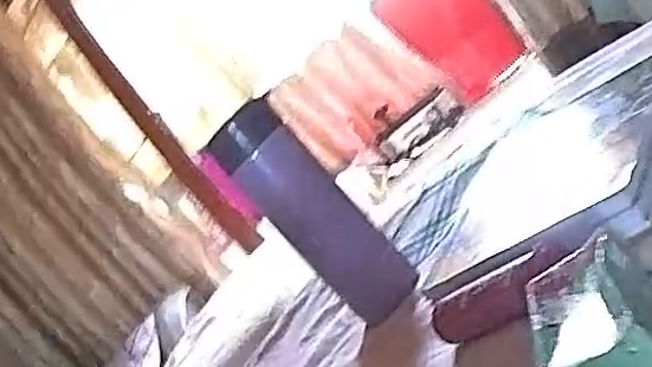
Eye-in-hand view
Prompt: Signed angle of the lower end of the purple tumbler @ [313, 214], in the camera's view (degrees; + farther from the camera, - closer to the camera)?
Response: 7

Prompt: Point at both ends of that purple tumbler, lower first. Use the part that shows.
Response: [399, 308] and [231, 117]

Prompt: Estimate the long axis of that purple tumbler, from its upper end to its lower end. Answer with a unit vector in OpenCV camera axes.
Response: (0.67, 0.73, 0.11)

